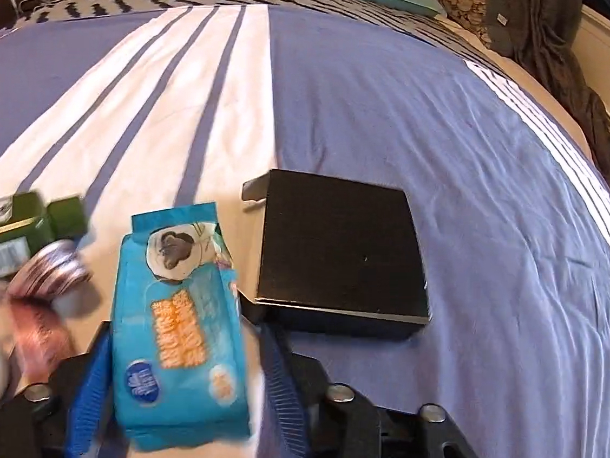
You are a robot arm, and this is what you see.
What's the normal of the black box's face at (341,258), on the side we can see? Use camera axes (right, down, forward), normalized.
x=0.20, y=-0.65, z=-0.74
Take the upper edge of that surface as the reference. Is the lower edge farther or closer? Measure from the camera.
closer
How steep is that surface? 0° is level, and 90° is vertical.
2°
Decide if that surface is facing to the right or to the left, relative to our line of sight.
to the right
